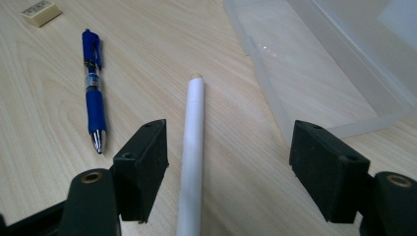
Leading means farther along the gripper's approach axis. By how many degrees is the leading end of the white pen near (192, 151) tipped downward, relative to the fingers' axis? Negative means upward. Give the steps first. Ends: upper (196, 75); lower (189, 235)
Axis, lower to upper (right, down, forward): (0.00, -0.83, 0.55)
Fingers: (-0.01, -0.31, 0.95)
Result: -39
